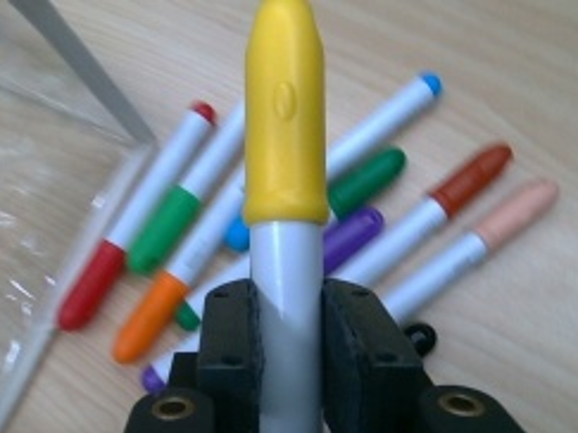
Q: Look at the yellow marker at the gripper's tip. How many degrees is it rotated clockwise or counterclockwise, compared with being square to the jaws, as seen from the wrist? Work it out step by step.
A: Ends: upper (282, 0); lower (289, 223)
Axis, lower to upper (right, down, forward): (-0.04, -0.98, 0.18)
Fingers: (-0.09, -0.18, 0.98)
Result: Counterclockwise by 2°.
